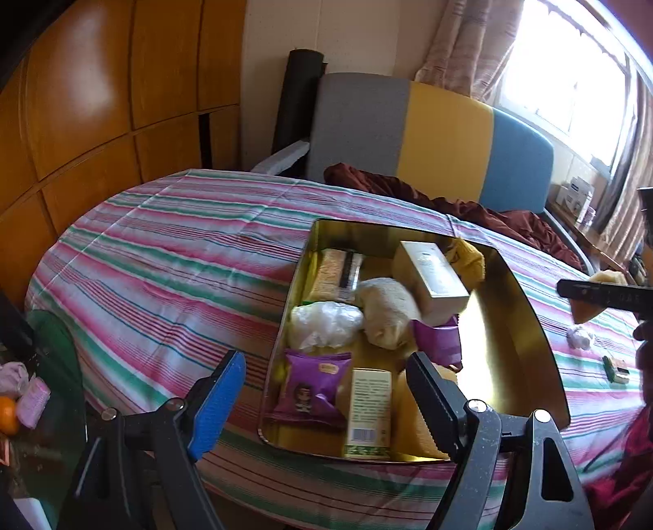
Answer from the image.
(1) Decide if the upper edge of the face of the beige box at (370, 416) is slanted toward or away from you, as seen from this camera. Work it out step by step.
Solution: Normal (right, down, forward): (0.02, -0.77, -0.64)
Result: away
